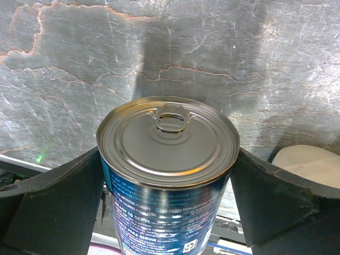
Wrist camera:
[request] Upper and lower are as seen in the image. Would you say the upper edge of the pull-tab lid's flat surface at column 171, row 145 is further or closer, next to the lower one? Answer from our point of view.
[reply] further
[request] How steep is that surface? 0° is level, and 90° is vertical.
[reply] 85 degrees
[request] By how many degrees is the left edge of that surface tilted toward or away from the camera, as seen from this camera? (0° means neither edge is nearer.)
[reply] 5 degrees toward the camera
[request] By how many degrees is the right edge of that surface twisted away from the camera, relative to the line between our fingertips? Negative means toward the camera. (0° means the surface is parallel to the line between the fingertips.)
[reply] 3
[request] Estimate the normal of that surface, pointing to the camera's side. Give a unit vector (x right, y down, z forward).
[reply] (0.06, -0.76, -0.65)
